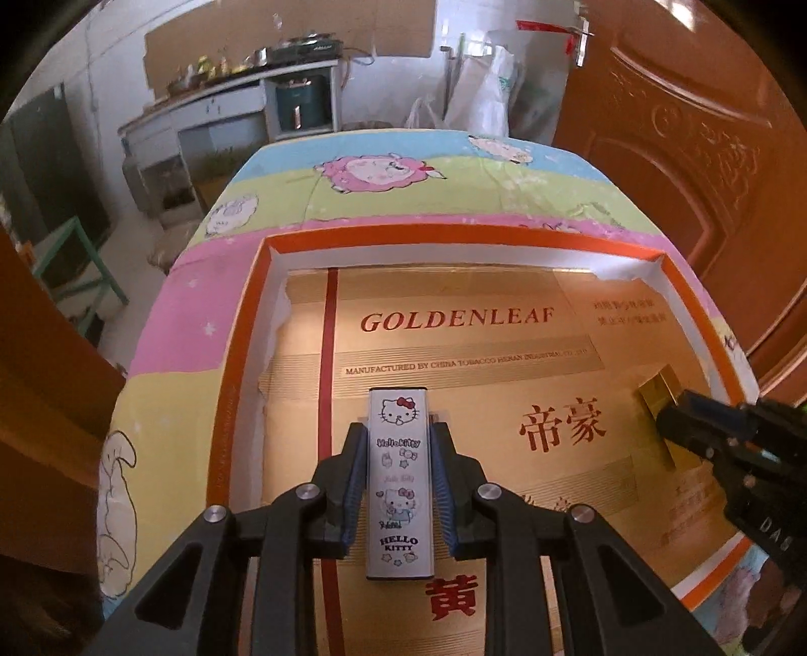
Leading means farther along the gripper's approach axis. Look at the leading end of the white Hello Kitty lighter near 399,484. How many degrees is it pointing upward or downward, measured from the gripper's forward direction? 47 degrees up
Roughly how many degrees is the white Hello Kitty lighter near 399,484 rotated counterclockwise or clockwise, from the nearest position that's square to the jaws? 1 degree CCW
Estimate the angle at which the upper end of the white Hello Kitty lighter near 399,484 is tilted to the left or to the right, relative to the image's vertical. 1 degree left
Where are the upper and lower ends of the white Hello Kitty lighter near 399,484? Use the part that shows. 397,387 and 400,580
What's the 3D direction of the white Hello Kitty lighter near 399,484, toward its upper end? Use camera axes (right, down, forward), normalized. [-0.02, -0.84, 0.54]
